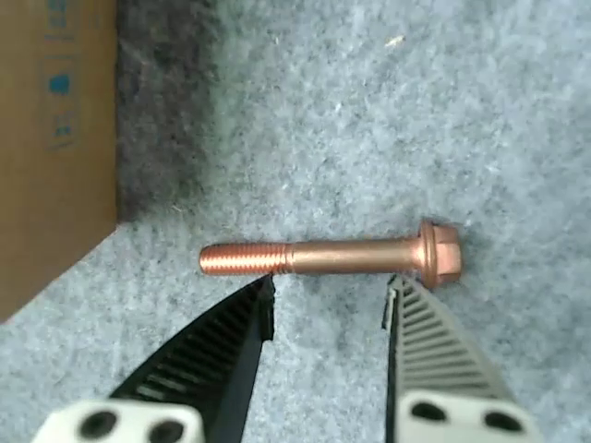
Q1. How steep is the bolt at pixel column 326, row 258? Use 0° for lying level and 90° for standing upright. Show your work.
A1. Ends: right column 461, row 255; left column 199, row 261
Axis, left to right (right, down, forward): [0.98, -0.04, -0.20]
Up: [-0.13, 0.39, -0.91]
Result: 2°

